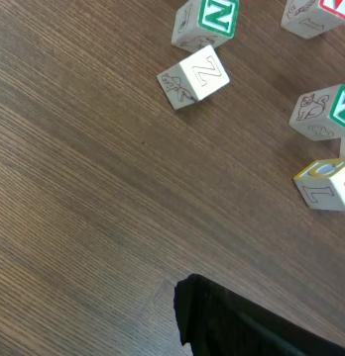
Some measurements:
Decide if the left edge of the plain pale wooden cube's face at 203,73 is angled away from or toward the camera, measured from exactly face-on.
toward the camera
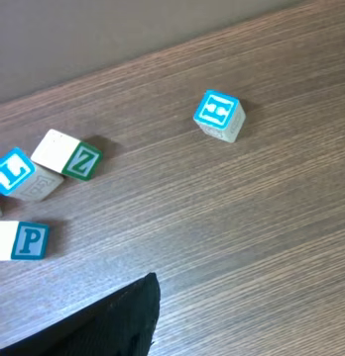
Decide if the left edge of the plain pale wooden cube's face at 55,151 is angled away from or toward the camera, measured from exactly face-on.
away from the camera
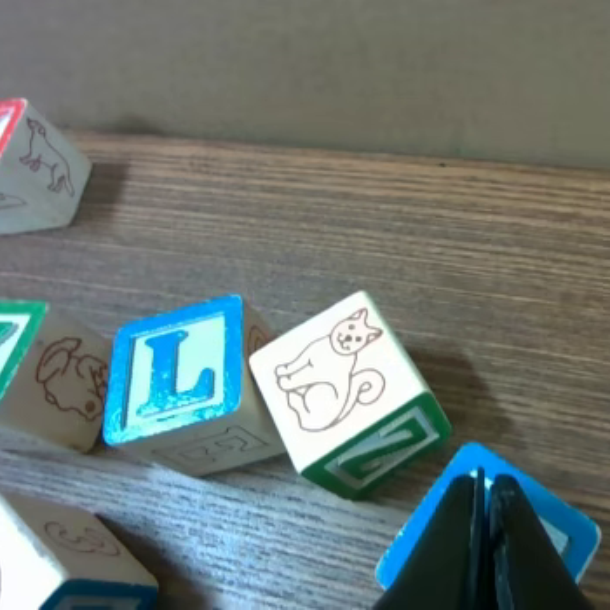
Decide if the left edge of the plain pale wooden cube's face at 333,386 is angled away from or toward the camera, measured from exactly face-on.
away from the camera
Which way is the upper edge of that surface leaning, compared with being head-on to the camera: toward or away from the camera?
away from the camera
